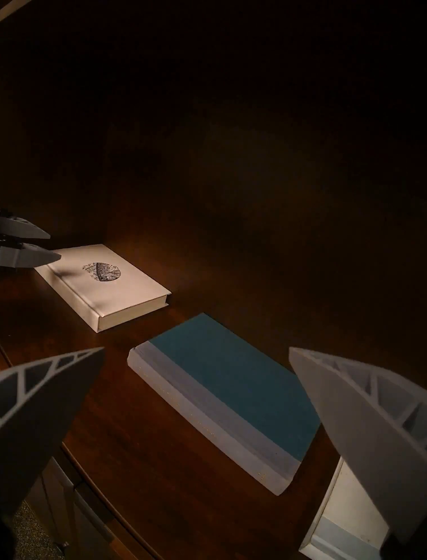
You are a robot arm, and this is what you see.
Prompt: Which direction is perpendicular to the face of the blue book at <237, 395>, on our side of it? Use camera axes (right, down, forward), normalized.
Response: x=0.27, y=-0.86, z=-0.43

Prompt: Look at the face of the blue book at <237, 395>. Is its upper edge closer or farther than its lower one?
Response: Farther.

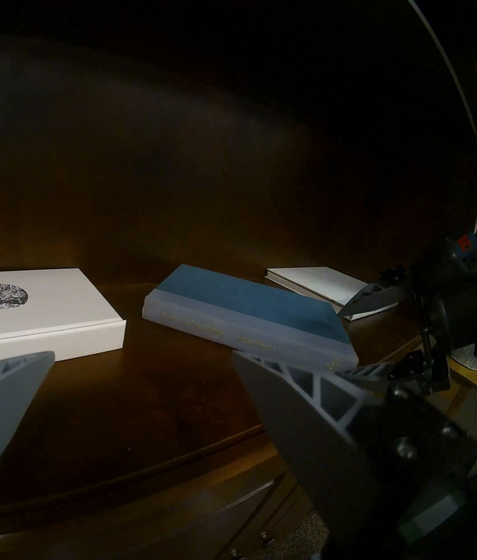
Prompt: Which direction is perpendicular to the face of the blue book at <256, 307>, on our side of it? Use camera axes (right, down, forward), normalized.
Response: x=0.24, y=-0.92, z=-0.32

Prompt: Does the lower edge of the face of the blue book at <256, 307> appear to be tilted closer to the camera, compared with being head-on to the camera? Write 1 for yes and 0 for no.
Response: 1

